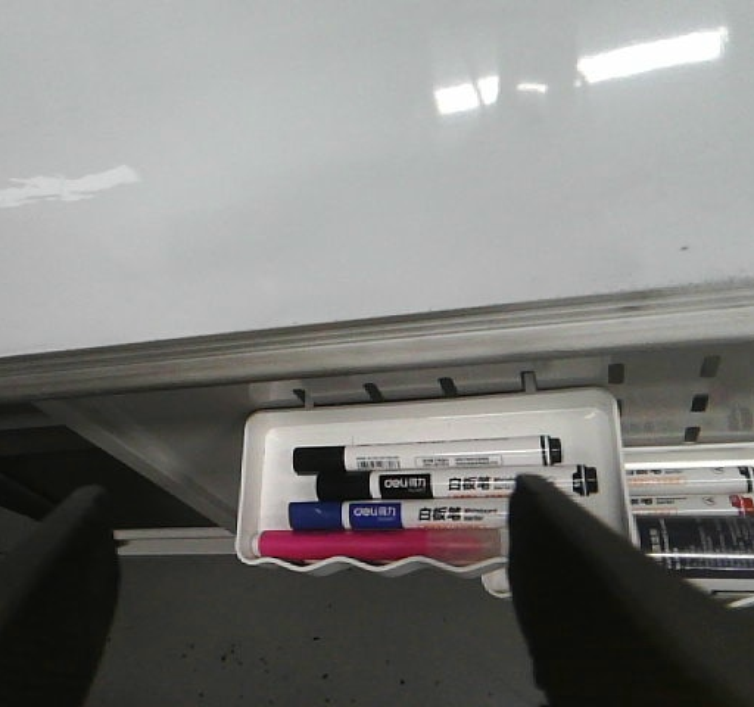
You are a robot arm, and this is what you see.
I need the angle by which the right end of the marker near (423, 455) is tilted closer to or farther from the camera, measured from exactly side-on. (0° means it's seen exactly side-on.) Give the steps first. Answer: Ends: right (561, 450); left (293, 461)
Axis, left to right (right, down, forward): [0.96, -0.09, -0.26]
Result: 13° closer
